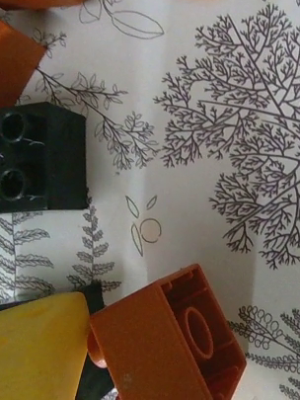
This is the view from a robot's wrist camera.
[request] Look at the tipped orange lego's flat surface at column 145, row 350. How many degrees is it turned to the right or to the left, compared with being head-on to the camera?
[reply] 24 deg left
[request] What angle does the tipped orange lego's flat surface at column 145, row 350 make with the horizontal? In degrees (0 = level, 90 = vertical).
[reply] 3 deg
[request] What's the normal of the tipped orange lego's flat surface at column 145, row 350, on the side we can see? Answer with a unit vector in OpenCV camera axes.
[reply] x=-0.39, y=-0.08, z=-0.92
